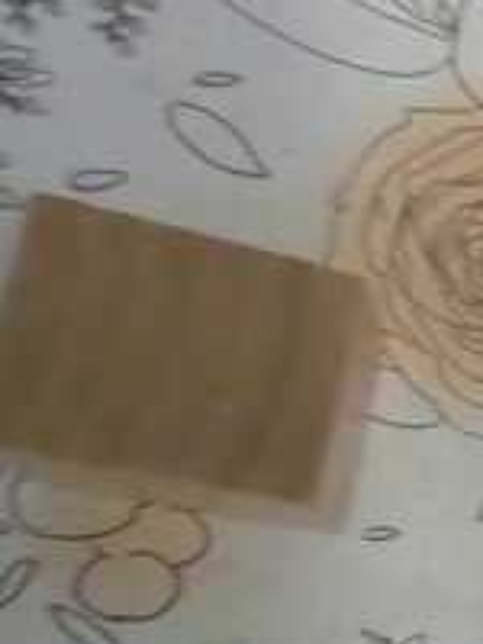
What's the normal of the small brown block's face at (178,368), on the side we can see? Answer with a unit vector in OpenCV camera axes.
[-0.10, -0.24, -0.97]
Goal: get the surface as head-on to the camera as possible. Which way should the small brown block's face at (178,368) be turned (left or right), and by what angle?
turn it 8° right
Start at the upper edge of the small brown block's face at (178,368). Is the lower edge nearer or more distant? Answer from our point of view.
nearer
